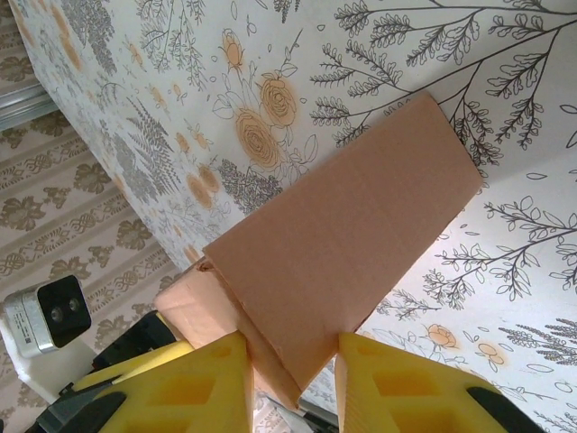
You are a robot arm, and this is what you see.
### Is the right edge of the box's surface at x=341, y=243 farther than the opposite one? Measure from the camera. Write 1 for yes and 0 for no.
1

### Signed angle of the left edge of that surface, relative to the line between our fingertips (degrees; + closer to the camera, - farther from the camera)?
24

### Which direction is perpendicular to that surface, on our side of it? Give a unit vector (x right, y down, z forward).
(0.40, -0.19, -0.90)

